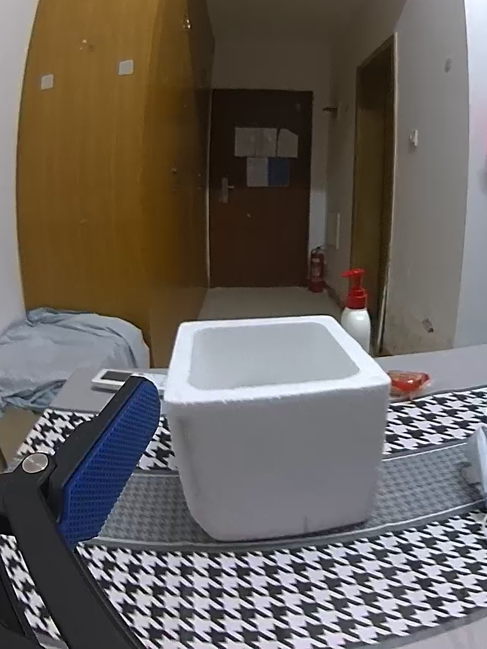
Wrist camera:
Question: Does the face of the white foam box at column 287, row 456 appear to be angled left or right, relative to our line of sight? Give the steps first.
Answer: Normal (right, down, forward): (0.08, 0.33, -0.94)
Result: Right.

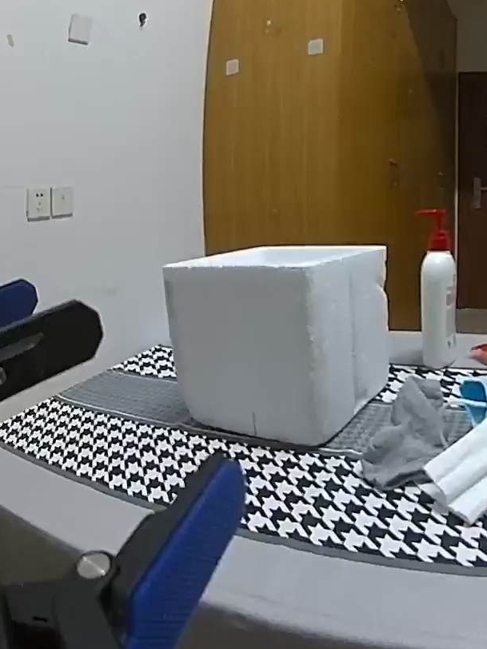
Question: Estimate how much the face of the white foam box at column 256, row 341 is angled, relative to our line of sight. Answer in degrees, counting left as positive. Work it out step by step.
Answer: Normal (right, down, forward): (-0.50, 0.21, -0.84)
Result: 30

